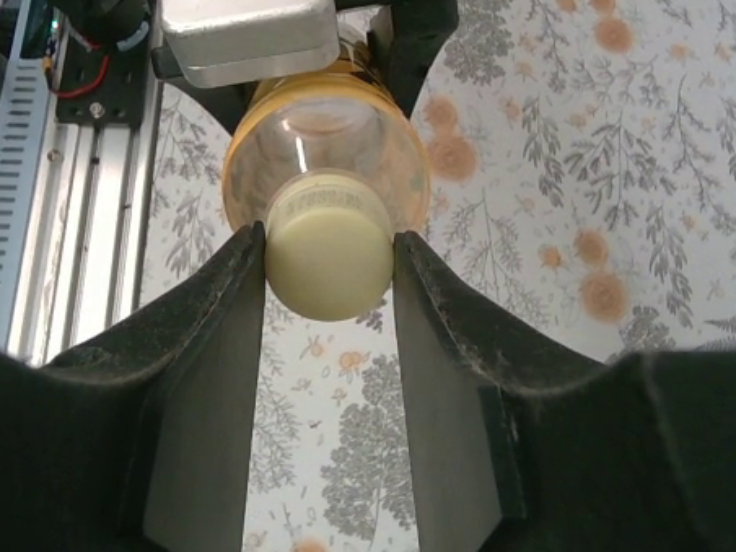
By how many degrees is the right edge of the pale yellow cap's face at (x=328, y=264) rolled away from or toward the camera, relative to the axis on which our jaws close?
away from the camera by 3 degrees
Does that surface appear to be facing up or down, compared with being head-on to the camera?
down
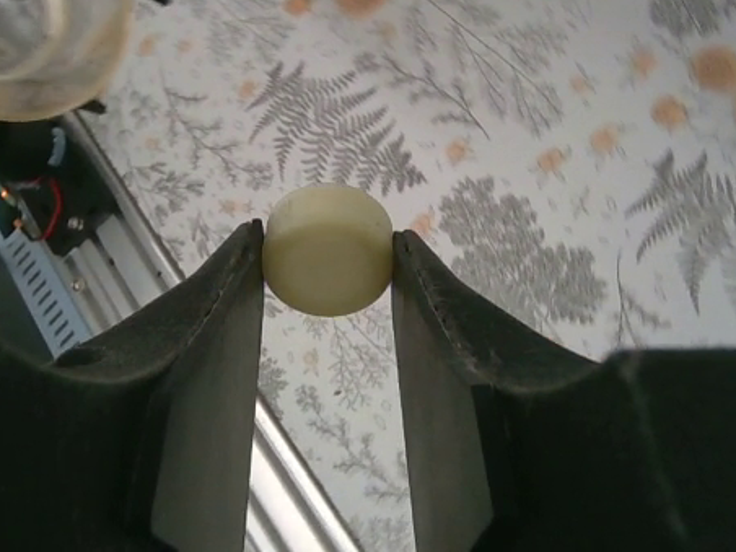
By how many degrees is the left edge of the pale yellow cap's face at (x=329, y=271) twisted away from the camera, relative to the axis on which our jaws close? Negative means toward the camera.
-2
